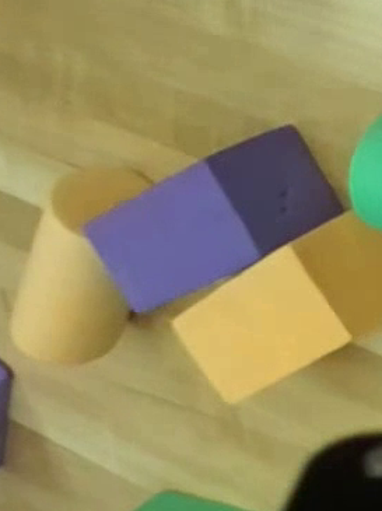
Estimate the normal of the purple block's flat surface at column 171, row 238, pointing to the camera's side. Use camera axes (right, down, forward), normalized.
x=-0.75, y=0.33, z=-0.58
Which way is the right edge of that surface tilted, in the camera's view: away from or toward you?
toward
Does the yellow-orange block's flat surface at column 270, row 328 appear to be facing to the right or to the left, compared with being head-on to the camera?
left
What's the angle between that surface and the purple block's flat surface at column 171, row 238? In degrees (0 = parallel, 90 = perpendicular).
6 deg
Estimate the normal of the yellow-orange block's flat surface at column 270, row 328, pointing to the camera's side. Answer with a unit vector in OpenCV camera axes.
x=-0.71, y=0.42, z=-0.57
